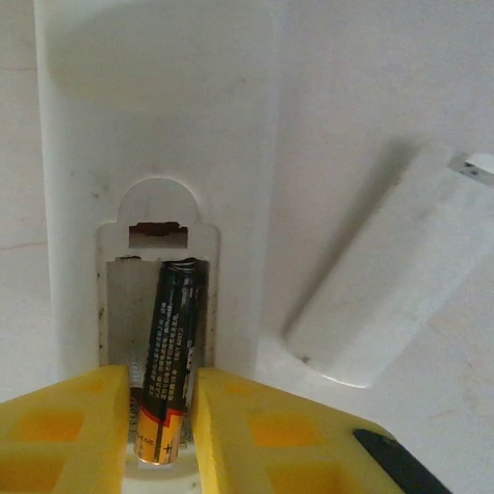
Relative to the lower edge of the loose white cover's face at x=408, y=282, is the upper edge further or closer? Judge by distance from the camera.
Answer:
Closer.
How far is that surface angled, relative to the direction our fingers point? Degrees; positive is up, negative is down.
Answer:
6
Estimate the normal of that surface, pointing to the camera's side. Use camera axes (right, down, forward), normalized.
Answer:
[-0.04, 0.35, -0.94]
